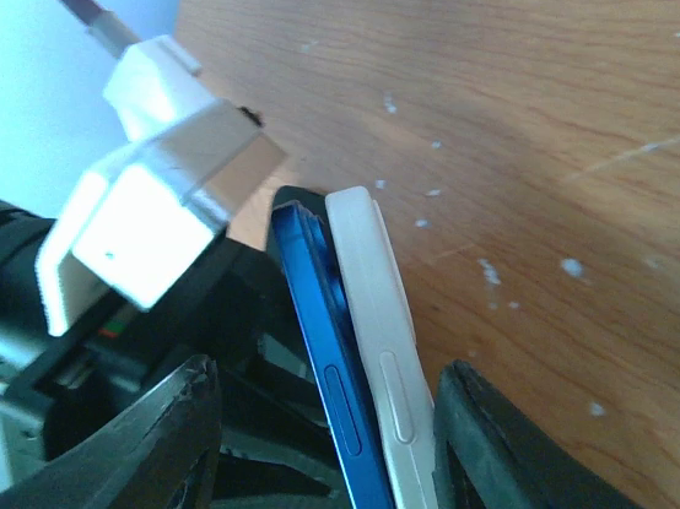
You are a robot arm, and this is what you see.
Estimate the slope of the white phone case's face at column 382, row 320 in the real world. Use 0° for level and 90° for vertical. 59 deg
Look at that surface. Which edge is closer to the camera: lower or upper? lower
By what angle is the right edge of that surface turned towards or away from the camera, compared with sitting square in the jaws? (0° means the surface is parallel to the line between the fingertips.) towards by 2 deg
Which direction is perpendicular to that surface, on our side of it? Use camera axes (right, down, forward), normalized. x=-0.03, y=-0.32, z=-0.95
